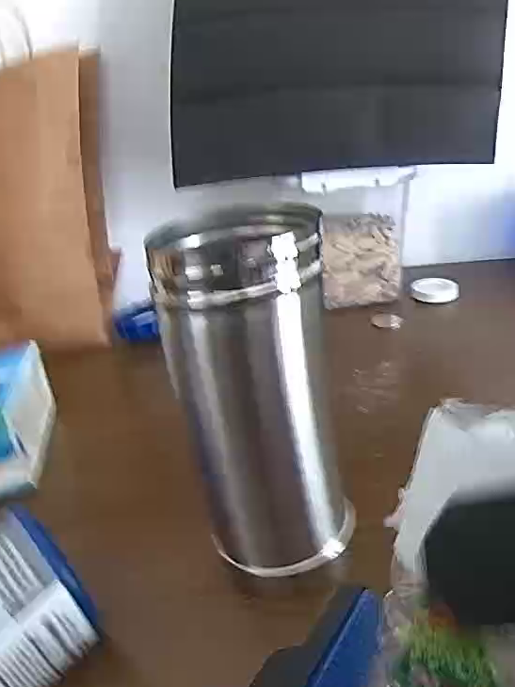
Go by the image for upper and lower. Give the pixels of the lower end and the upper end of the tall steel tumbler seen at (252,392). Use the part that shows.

(296,575) and (228,206)

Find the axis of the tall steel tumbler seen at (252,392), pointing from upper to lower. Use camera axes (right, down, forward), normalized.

[0.16, 0.92, 0.37]

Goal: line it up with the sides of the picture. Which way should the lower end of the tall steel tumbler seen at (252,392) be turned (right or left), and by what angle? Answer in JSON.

{"turn": "left", "degrees": 10}

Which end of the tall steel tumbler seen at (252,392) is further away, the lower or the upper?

lower

